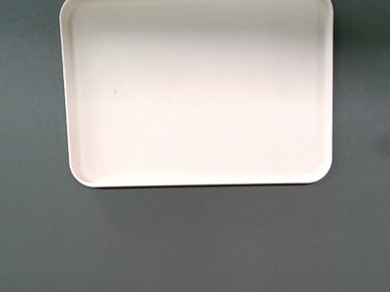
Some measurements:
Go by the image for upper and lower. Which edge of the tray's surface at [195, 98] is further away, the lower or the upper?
Upper.

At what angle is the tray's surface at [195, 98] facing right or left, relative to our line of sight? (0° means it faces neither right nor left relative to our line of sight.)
Left by 6°.

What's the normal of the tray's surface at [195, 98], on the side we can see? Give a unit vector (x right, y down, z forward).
(-0.11, -0.12, -0.99)

